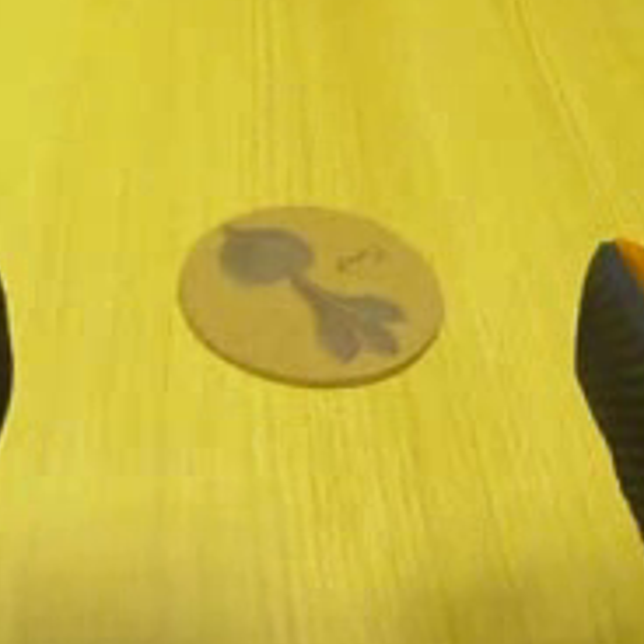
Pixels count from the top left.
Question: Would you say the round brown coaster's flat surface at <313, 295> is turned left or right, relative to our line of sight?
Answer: right

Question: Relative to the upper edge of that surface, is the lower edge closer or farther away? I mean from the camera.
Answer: closer

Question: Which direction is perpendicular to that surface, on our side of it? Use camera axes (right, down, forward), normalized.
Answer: x=0.13, y=-0.63, z=-0.77

